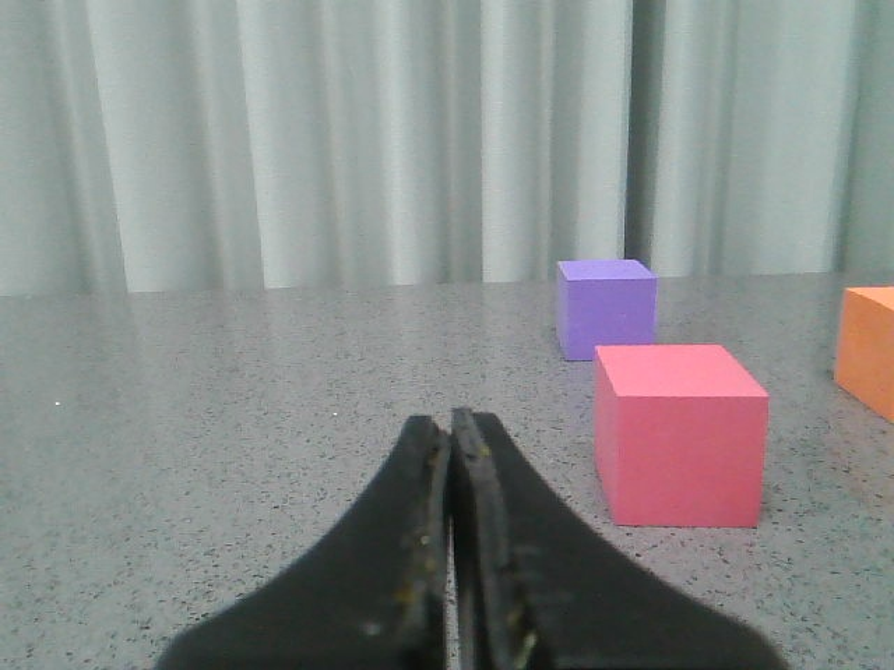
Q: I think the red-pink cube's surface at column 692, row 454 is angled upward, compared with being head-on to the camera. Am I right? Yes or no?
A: No
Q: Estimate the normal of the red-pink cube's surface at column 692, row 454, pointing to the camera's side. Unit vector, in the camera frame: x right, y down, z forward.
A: [-0.09, 0.33, -0.94]
